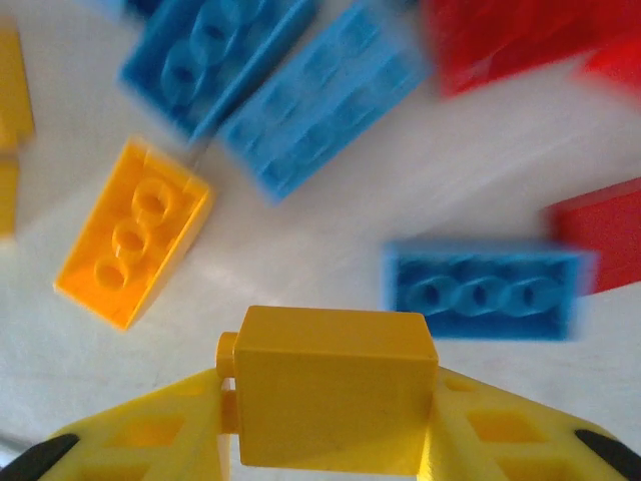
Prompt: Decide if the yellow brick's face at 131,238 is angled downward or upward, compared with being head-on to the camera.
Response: Down

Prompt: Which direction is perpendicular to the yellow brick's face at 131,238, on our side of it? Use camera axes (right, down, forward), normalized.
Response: [-0.01, 0.26, -0.97]

